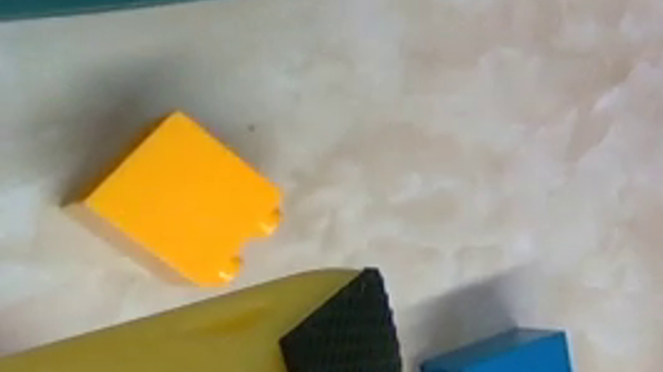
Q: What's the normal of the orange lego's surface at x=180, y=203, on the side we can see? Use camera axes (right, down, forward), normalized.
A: [0.33, -0.04, -0.94]
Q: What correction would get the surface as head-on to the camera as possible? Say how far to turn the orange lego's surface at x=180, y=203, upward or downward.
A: Turn it down by 2 deg
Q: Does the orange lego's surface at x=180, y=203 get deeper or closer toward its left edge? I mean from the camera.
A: Closer
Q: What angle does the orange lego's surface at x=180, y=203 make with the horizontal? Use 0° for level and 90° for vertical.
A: 1 deg
